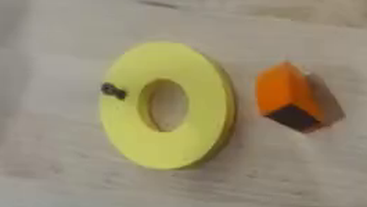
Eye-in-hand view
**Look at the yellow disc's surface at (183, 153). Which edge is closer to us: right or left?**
Right.

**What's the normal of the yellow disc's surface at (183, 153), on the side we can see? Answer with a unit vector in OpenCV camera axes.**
x=-0.44, y=-0.14, z=-0.89

